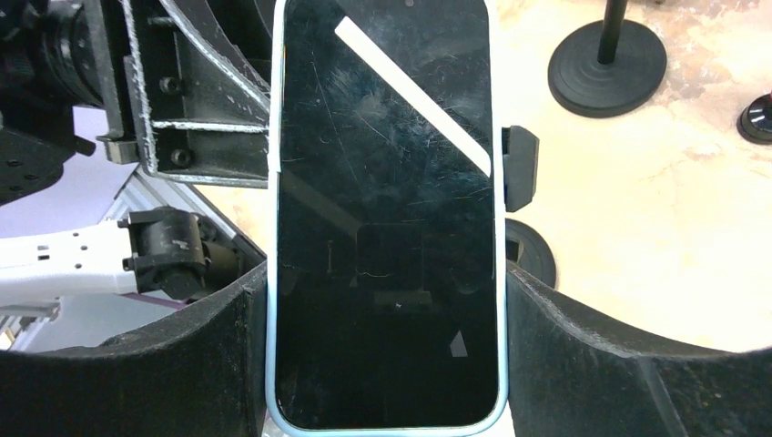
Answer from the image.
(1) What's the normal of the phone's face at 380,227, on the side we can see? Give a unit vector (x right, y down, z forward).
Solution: (-0.02, -0.08, -1.00)
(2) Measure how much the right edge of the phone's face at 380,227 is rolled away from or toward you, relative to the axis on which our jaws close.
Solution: 0 deg
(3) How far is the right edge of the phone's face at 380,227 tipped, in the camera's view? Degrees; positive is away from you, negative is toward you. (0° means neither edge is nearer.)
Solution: -2
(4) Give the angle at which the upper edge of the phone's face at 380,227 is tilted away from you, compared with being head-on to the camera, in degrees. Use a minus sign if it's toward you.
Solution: 4
